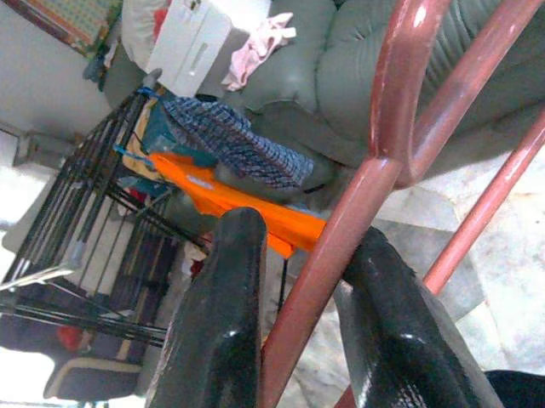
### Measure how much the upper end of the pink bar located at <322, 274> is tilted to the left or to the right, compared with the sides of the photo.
28 deg to the right.

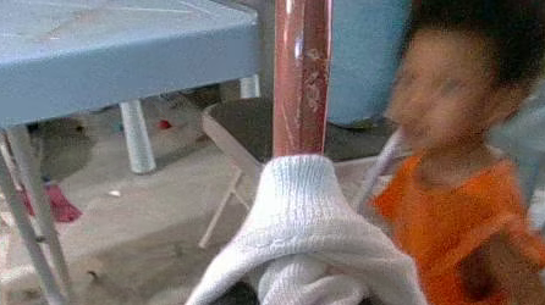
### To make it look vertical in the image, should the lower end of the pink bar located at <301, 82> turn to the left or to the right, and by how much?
Turn it 2 deg to the right.

